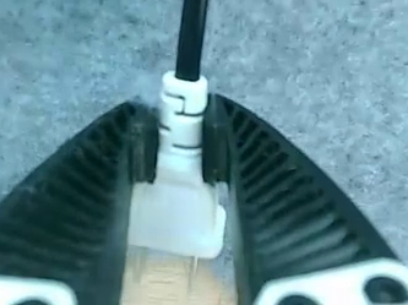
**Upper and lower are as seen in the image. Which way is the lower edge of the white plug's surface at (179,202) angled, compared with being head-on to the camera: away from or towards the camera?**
Away from the camera.

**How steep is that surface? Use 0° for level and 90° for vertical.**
8 degrees.

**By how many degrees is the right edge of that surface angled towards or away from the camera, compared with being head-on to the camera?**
Towards the camera by 4 degrees.

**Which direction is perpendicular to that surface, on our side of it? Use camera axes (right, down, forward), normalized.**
[-0.02, 0.53, -0.85]

